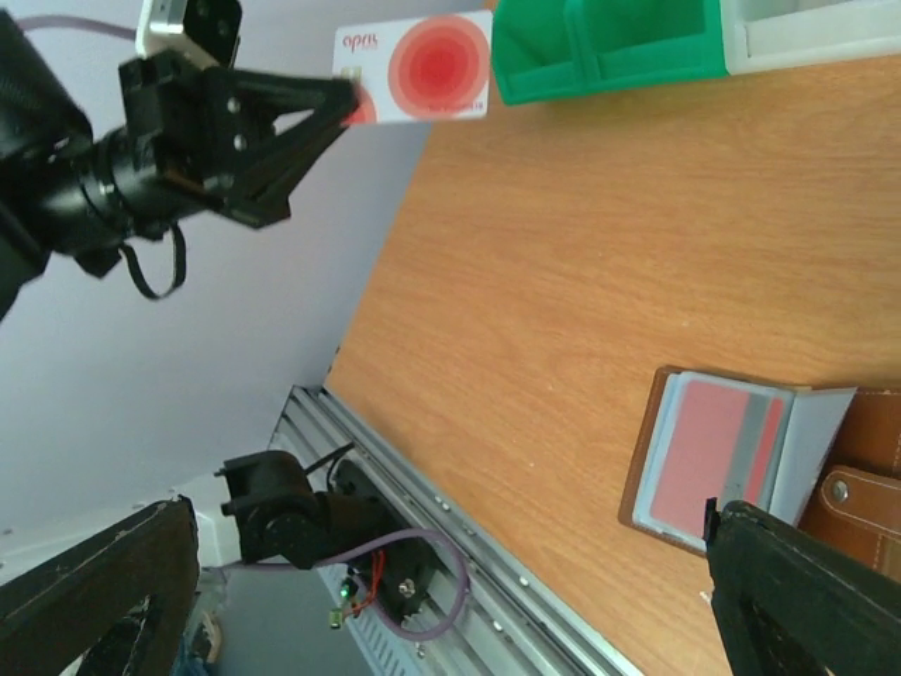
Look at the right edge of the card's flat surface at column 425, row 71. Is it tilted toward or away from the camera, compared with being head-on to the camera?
Toward the camera

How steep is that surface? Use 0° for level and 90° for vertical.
39 degrees

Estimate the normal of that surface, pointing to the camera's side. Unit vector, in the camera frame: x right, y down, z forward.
(-0.26, -0.06, -0.96)

